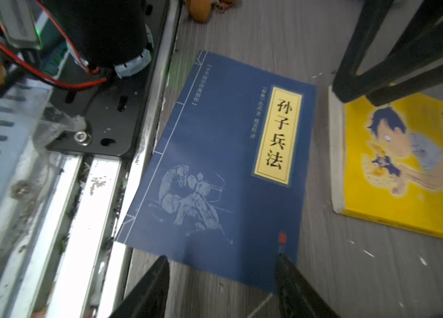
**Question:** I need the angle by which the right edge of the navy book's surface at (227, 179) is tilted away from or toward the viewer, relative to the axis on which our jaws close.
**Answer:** 6 degrees away

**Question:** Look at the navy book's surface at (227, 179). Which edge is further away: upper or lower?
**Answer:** Upper

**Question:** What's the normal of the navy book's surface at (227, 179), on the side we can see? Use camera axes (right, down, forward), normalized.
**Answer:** x=0.11, y=-0.34, z=-0.93

